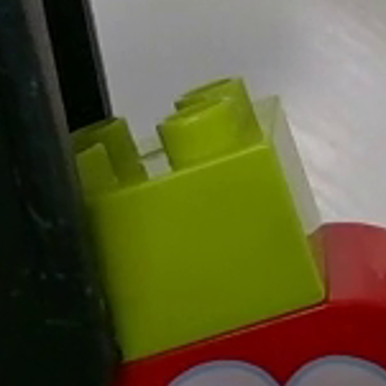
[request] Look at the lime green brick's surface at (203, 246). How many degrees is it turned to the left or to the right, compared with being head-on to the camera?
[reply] Left by 4°
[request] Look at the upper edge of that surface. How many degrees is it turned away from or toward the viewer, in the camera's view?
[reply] Toward by 14°
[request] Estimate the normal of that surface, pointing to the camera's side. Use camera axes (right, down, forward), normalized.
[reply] x=-0.09, y=0.19, z=-0.98
